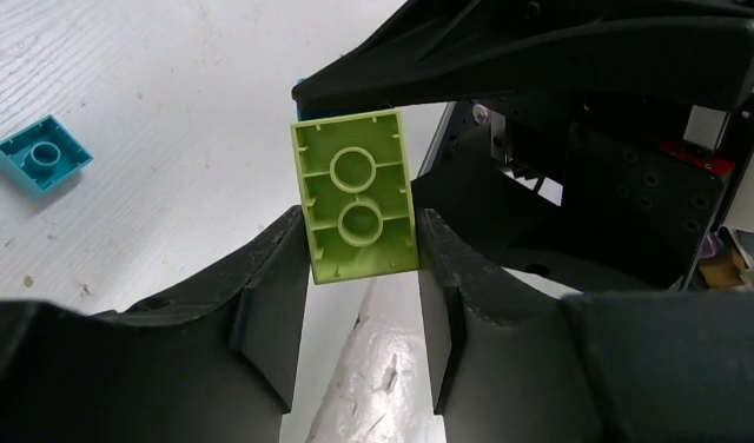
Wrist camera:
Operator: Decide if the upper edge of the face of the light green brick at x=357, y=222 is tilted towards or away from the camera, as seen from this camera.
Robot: Towards.
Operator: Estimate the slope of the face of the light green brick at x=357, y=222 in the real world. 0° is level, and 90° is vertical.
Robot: 51 degrees.
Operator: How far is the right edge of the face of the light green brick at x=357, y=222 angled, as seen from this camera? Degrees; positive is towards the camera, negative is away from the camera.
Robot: 3
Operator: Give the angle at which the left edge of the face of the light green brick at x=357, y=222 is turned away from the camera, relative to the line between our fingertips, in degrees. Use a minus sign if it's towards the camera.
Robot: 0
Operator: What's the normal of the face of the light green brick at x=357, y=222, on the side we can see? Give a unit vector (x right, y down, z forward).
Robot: x=-0.01, y=0.20, z=-0.98
